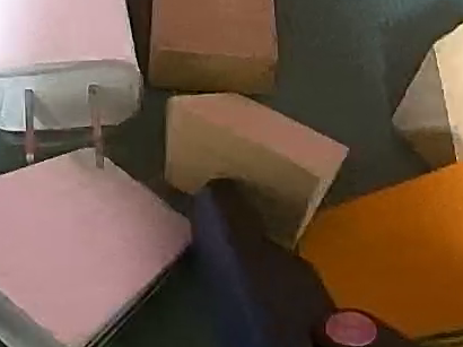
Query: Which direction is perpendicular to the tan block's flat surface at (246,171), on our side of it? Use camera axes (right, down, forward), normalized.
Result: x=-0.39, y=0.59, z=-0.71
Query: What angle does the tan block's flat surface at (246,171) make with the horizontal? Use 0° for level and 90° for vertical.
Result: 74 deg
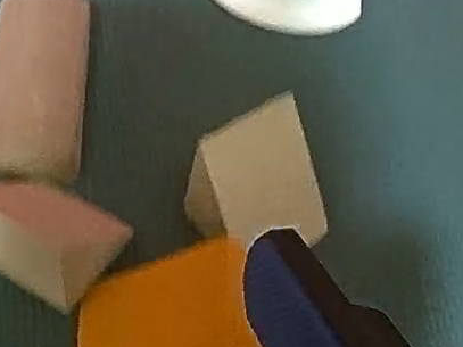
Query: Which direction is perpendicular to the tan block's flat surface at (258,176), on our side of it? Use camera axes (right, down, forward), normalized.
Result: x=0.55, y=0.08, z=-0.83
